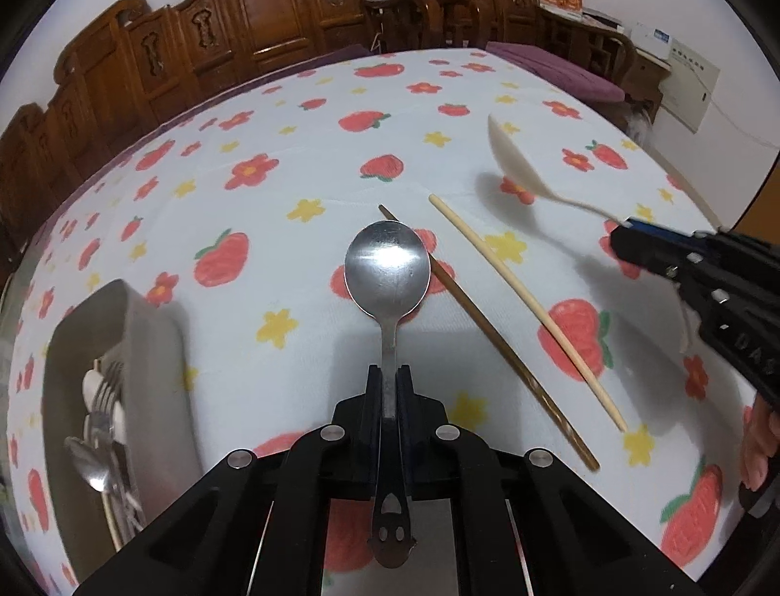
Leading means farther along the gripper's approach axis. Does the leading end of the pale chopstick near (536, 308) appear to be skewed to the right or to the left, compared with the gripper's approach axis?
left
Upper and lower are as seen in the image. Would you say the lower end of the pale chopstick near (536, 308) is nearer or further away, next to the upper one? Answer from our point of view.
nearer
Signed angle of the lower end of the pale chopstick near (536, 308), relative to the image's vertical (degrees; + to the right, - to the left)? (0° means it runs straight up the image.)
39
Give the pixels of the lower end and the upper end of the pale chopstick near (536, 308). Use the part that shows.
(625, 432) and (430, 195)
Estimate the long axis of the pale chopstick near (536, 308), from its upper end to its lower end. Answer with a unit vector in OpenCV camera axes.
x=0.49, y=0.73, z=-0.47
